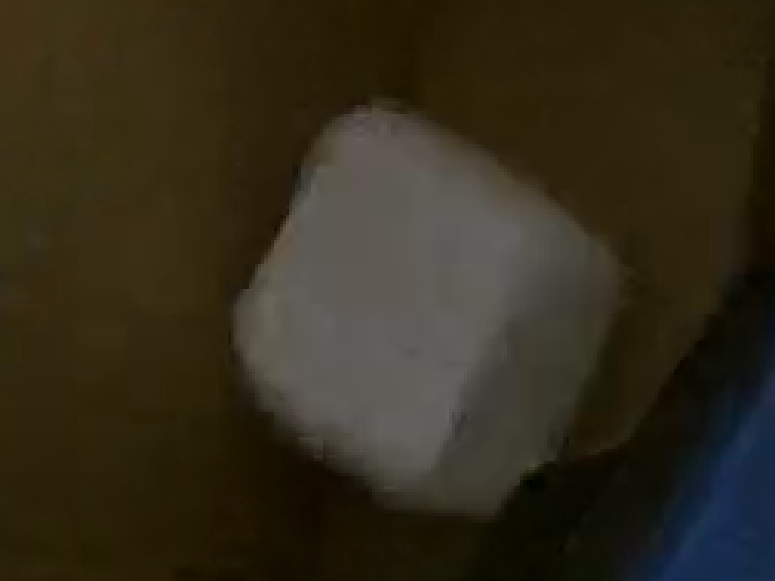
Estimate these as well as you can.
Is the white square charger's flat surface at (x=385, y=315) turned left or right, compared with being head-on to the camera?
Left.
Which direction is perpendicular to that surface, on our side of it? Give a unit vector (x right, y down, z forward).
(-0.55, -0.20, -0.81)
